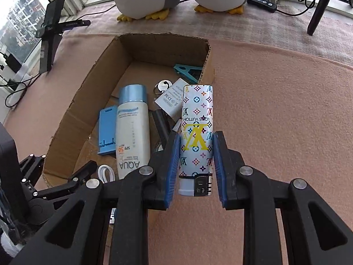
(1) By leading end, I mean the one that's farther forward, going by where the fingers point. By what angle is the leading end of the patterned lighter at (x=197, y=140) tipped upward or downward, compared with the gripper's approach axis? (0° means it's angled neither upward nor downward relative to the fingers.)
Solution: 54° upward
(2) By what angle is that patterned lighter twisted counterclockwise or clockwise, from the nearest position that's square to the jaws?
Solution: 3° clockwise
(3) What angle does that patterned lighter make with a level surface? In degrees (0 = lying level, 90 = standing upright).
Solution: 10°
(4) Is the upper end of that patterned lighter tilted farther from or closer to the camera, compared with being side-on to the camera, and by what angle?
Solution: 6° farther from the camera
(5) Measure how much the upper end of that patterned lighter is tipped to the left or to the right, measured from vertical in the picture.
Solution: 2° to the right
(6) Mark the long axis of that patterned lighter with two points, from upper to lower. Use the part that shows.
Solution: (x=199, y=84) and (x=194, y=196)
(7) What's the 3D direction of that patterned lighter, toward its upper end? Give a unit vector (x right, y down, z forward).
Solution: [0.07, -0.99, 0.13]
